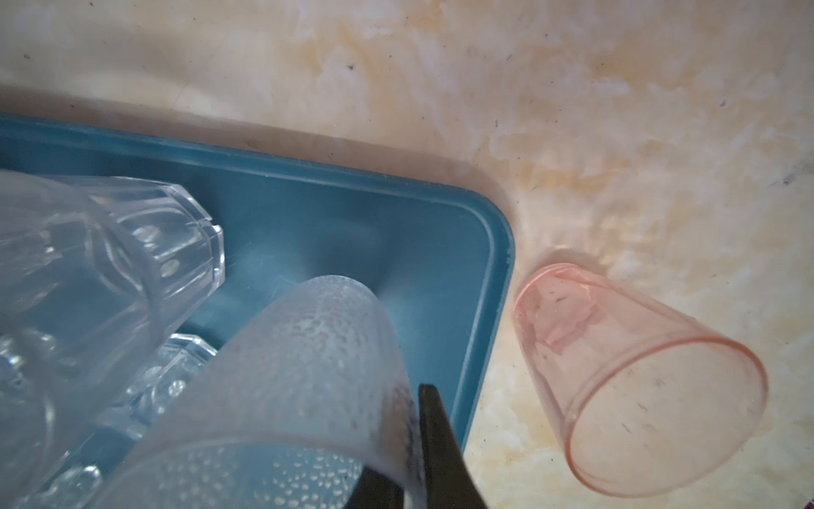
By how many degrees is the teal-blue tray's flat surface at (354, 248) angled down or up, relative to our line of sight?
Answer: Down by 20 degrees.
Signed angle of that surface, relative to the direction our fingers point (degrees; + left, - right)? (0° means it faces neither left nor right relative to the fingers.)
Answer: -4
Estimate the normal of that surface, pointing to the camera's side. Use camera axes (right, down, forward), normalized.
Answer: x=0.06, y=0.36, z=-0.93
